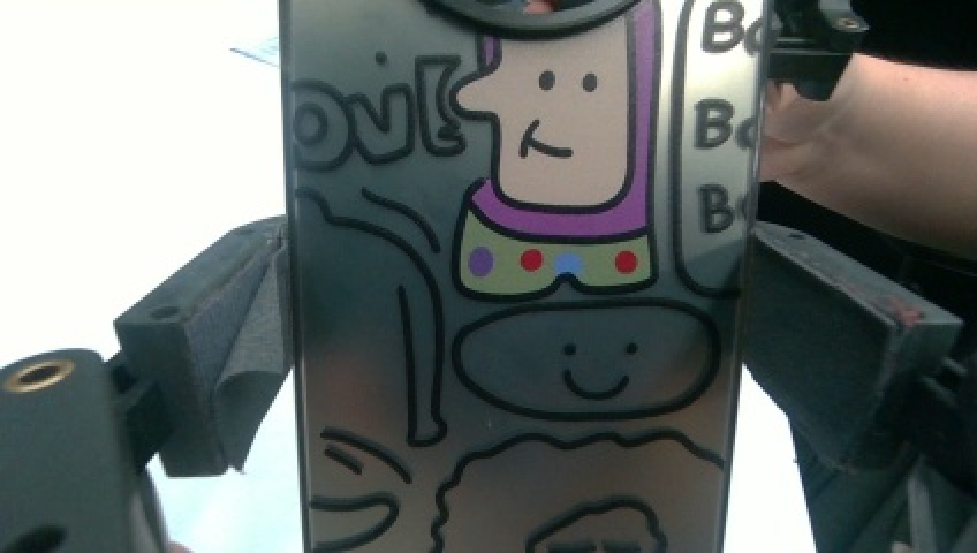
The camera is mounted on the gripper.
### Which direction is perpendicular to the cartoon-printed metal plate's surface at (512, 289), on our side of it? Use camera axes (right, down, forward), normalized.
(0.02, 0.20, -0.98)

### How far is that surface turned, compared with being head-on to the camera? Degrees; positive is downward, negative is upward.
13

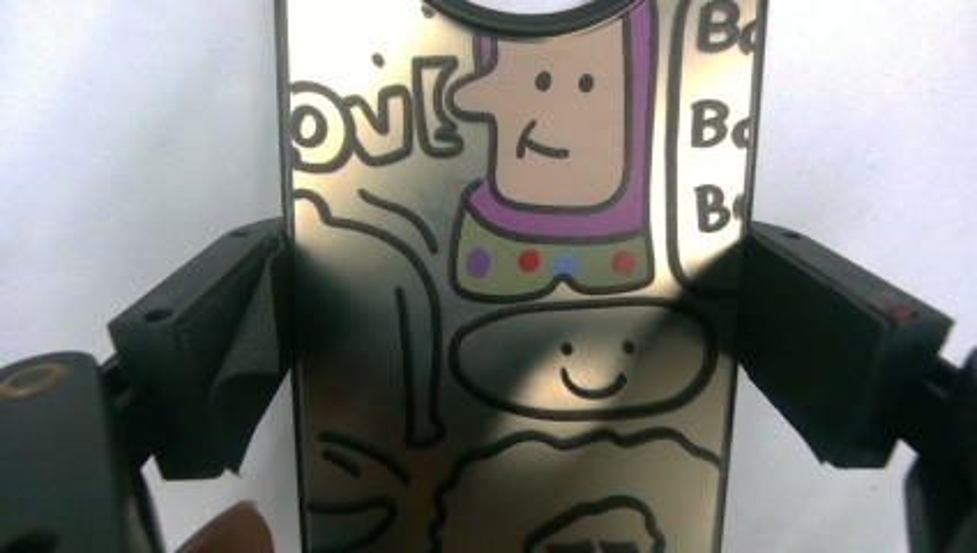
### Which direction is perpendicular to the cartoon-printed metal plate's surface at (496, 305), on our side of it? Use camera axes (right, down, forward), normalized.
(0.05, 0.09, -0.99)

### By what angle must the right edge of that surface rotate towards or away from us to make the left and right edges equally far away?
turn it towards us by 4 degrees

